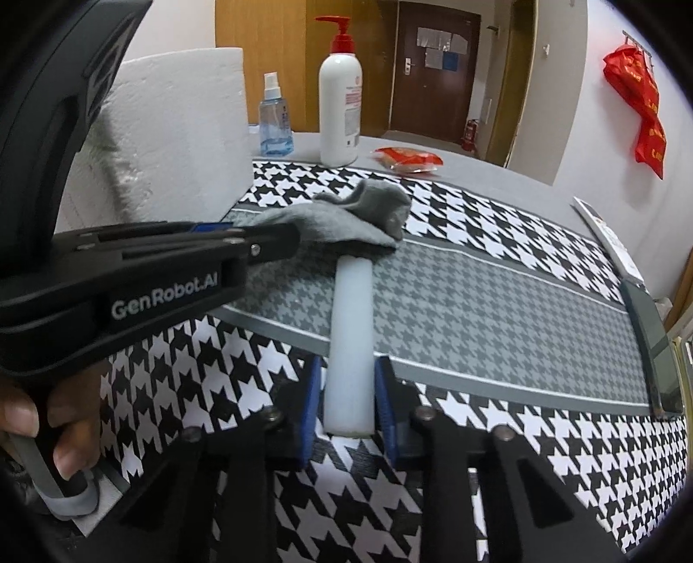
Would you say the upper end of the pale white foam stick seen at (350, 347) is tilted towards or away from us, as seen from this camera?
away
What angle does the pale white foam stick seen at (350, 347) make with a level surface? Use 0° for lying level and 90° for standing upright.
1 deg
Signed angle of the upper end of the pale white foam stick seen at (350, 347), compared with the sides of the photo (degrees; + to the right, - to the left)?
2
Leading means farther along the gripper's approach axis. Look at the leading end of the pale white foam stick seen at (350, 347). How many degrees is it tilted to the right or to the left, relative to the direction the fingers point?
3 deg right
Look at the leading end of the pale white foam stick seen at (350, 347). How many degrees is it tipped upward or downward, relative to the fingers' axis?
35 deg up
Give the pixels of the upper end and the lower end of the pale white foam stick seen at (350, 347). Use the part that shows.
(354, 256) and (346, 437)
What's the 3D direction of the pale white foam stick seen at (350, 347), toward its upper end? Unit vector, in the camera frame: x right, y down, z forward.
x=0.05, y=-0.73, z=0.69
